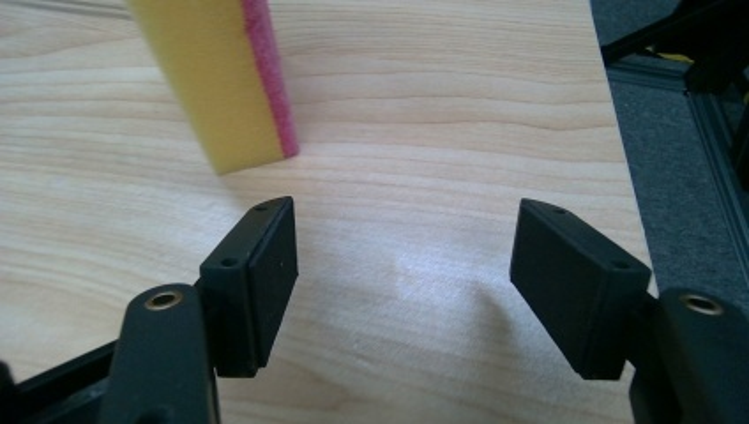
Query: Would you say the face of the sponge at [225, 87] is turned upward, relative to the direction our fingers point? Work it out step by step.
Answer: Normal (right, down, forward): x=0.28, y=0.81, z=-0.51
Fingers: x=-0.01, y=-0.31, z=0.95
Result: No.
